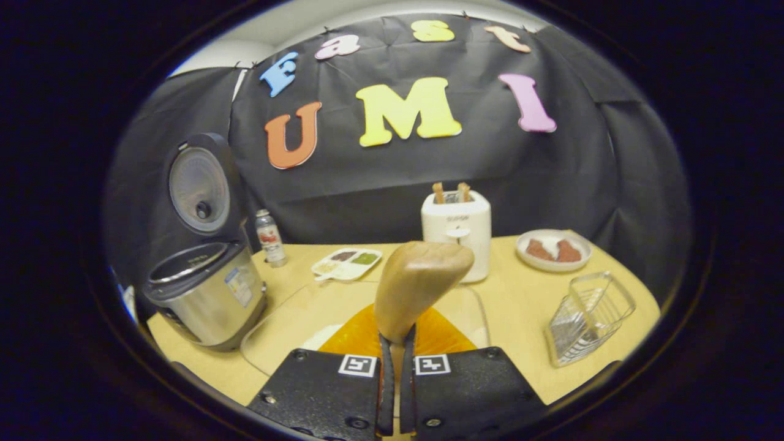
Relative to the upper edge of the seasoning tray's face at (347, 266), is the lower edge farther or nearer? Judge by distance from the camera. nearer
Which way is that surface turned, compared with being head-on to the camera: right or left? left
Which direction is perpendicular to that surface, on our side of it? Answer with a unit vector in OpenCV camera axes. (-0.13, -0.96, -0.25)
